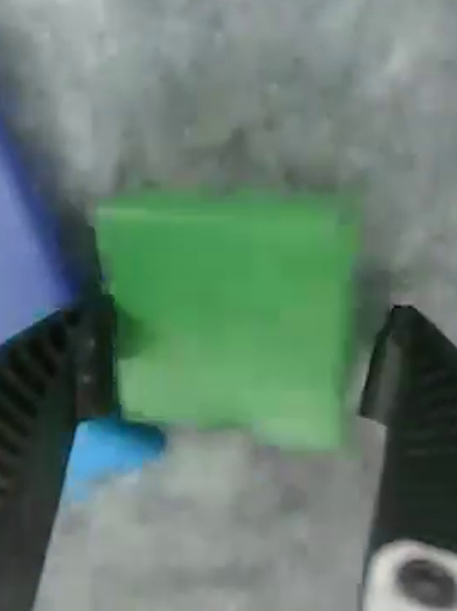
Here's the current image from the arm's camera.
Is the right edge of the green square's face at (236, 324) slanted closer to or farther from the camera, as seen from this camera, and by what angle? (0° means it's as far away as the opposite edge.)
Closer by 1°
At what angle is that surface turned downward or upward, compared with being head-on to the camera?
Down by 34°
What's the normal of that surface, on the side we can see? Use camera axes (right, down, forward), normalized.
(-0.02, 0.54, -0.84)
